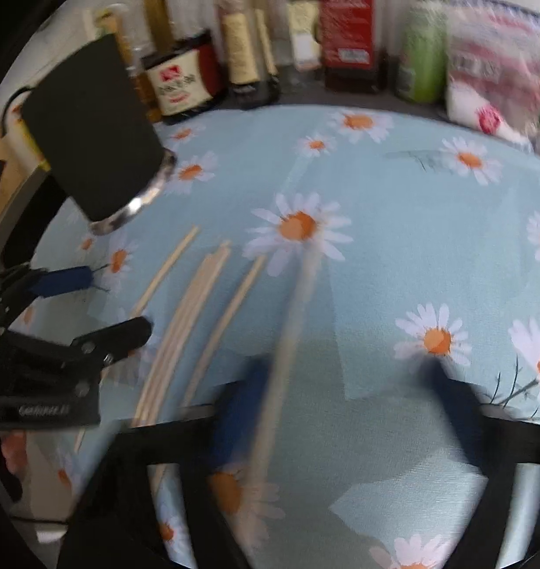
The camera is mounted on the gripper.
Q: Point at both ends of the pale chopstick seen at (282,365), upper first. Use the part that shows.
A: (319,240) and (252,489)
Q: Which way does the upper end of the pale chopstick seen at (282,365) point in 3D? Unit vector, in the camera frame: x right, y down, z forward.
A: x=0.31, y=-0.87, z=0.38
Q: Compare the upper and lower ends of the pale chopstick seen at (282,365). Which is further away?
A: the upper end
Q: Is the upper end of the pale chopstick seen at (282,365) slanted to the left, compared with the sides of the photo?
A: nope
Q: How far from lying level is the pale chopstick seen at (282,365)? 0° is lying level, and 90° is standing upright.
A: 0°
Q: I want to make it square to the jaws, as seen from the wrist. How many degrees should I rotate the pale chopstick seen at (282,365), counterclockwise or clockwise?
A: turn it 15° counterclockwise
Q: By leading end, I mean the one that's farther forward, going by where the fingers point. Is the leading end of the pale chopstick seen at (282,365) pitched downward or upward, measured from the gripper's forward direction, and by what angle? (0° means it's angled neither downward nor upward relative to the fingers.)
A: 49° upward
